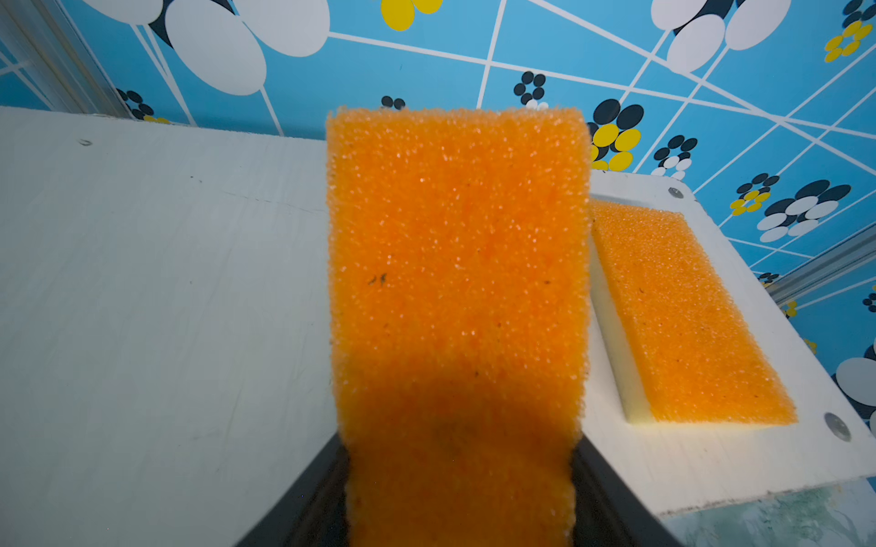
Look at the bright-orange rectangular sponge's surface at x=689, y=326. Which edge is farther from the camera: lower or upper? upper
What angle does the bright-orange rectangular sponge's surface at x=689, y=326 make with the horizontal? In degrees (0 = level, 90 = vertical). 1°
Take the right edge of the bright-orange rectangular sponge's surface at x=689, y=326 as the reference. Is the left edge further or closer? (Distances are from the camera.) closer
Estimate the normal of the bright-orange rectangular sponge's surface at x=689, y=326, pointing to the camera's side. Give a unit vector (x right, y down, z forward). [0.14, -0.54, -0.83]
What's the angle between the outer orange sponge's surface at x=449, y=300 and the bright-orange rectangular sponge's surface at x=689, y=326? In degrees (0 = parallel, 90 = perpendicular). 38°
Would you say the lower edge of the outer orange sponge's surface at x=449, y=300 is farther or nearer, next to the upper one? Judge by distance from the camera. farther
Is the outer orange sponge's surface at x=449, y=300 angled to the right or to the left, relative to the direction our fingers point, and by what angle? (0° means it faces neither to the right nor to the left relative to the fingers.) right by 2°
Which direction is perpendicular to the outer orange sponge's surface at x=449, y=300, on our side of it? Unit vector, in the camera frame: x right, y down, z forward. [-0.02, 0.07, -1.00]
